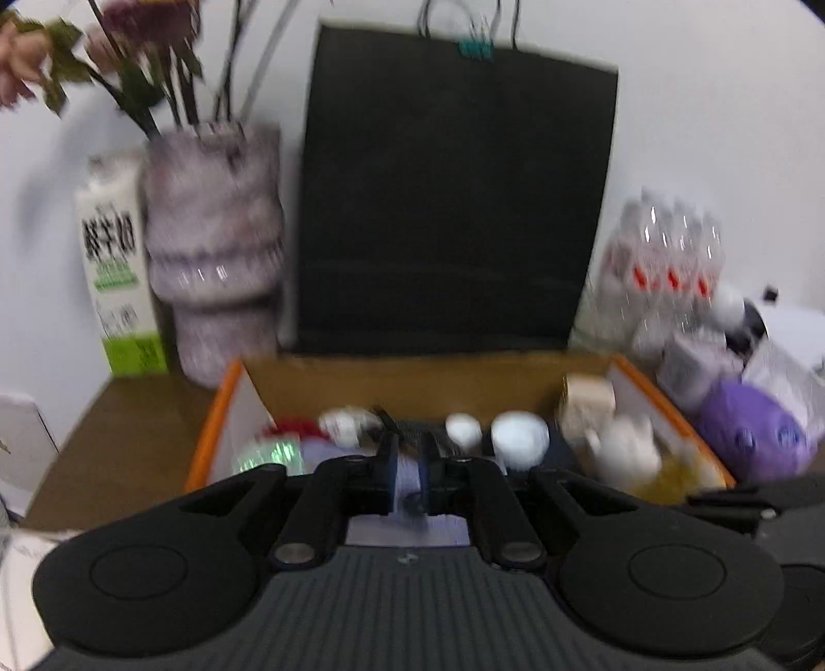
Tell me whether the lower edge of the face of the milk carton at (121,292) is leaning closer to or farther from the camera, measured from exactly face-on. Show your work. Normal (right, down, forward): (0.31, 0.45, -0.84)
Result: Farther from the camera
